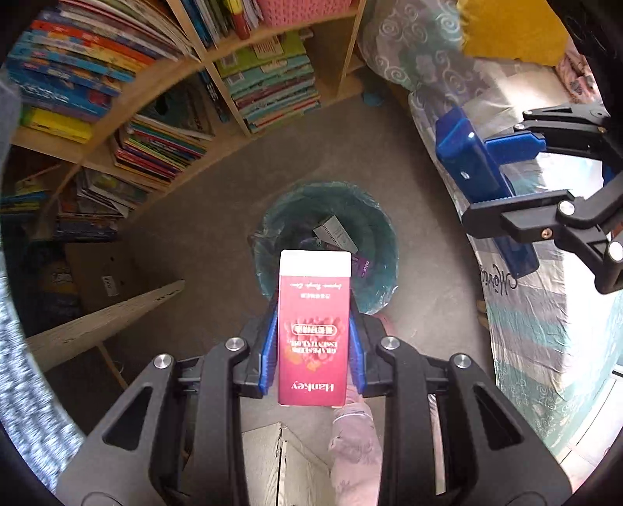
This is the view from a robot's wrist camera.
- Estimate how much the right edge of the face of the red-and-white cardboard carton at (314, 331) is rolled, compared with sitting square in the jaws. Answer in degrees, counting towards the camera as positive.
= 1
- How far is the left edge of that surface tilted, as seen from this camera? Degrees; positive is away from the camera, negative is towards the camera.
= 0
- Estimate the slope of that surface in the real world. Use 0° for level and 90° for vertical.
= 13°
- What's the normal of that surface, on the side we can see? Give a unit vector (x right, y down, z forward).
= x=-0.01, y=-0.18, z=-0.98
